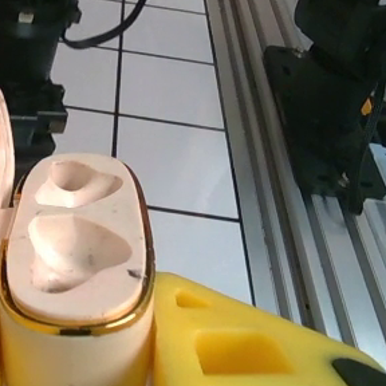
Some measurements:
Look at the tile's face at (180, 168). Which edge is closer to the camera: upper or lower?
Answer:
The lower edge.
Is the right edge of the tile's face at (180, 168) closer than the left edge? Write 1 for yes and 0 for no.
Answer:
0
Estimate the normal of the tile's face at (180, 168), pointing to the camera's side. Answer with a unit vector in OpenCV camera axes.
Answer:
x=0.27, y=-0.63, z=-0.73
